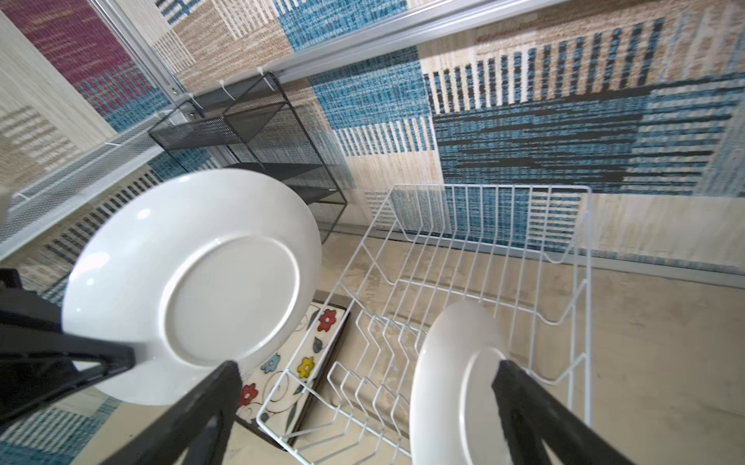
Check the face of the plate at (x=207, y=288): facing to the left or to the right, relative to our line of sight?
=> To the right.
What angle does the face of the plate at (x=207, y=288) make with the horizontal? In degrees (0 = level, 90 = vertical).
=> 84°.
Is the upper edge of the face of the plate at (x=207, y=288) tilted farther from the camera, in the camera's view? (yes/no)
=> No.
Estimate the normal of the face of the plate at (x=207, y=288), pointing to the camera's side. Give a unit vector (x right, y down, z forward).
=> x=0.64, y=0.23, z=-0.73
